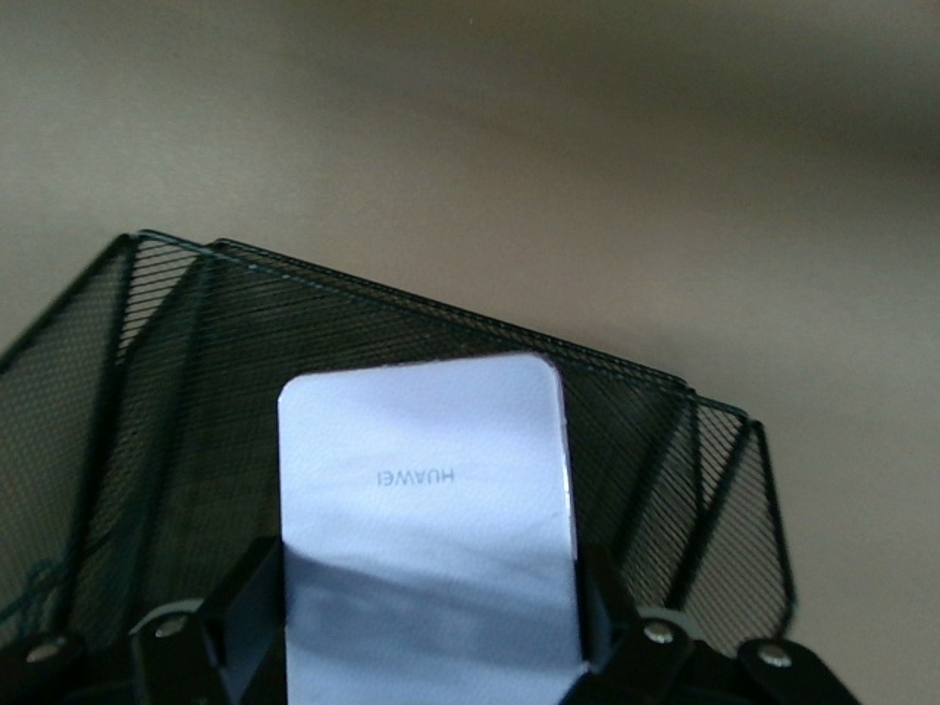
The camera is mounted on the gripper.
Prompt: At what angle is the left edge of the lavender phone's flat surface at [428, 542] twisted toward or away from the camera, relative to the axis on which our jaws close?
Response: away from the camera by 5°

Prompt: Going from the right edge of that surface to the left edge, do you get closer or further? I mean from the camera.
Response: further

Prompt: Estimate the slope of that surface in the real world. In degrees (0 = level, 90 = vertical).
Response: 20°

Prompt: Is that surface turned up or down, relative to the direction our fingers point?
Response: up

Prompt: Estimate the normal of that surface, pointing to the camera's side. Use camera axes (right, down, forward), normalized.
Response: x=-0.09, y=-0.17, z=-0.98

